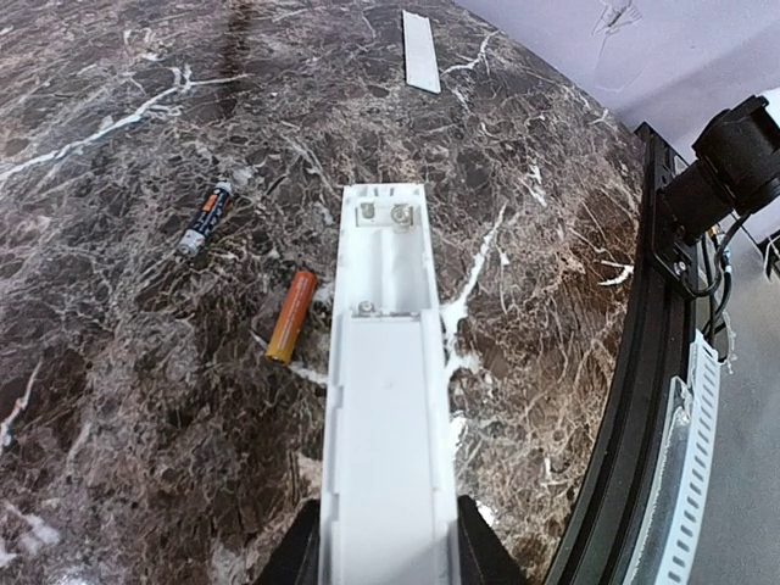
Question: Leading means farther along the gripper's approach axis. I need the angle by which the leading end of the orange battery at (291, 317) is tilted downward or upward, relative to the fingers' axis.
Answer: Up by 34°

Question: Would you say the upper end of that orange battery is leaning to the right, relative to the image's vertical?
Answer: Yes

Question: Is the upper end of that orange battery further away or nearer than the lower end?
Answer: Further away

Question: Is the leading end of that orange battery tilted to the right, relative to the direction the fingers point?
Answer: Yes

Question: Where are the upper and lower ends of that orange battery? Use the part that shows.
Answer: (308, 272) and (275, 362)

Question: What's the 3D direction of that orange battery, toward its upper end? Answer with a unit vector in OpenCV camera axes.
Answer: (0.21, -0.83, 0.52)

